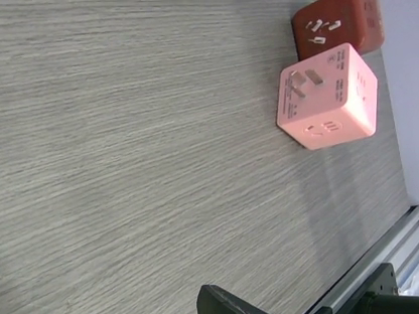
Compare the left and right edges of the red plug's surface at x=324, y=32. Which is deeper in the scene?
Left.
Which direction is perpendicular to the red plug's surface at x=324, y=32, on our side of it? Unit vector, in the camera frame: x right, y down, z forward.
x=-0.57, y=0.08, z=-0.82
